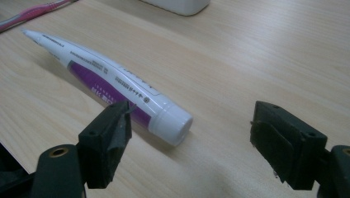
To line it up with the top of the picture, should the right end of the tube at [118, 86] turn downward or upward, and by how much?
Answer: turn it 33° up
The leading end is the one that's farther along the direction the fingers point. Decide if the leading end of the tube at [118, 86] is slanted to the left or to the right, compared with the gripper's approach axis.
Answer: left
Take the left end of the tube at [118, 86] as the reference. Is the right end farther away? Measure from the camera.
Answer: no
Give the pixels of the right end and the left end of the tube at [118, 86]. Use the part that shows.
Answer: [188, 132] and [25, 26]
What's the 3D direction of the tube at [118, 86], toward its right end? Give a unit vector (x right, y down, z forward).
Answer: (0.81, 0.48, -0.33)
